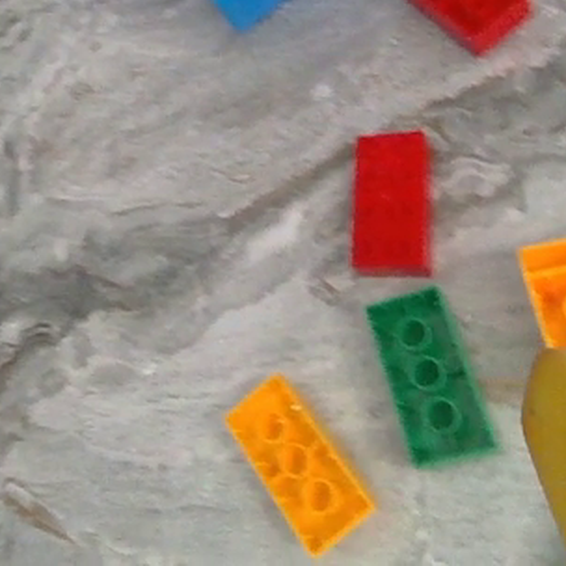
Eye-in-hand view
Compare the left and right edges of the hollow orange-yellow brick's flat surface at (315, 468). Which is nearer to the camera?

the right edge

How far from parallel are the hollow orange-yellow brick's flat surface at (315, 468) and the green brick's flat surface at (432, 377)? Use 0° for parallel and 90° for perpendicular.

1 degree

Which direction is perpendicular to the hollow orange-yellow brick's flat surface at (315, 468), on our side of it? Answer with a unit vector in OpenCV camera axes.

x=-0.31, y=-0.27, z=-0.91

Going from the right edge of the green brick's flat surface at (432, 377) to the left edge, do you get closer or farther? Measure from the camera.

farther

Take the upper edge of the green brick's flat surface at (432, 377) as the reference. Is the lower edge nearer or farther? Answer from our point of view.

nearer

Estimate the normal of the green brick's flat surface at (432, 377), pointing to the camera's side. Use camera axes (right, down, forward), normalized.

x=-0.31, y=-0.26, z=-0.91

